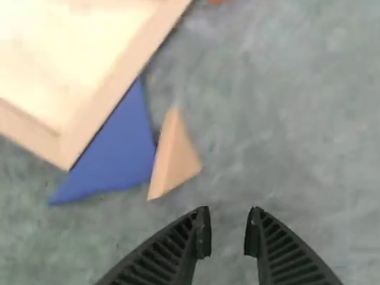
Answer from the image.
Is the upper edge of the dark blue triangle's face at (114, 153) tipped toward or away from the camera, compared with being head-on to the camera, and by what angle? Away by 7°.
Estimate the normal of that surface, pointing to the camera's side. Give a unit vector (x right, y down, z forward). [0.29, -0.16, -0.94]
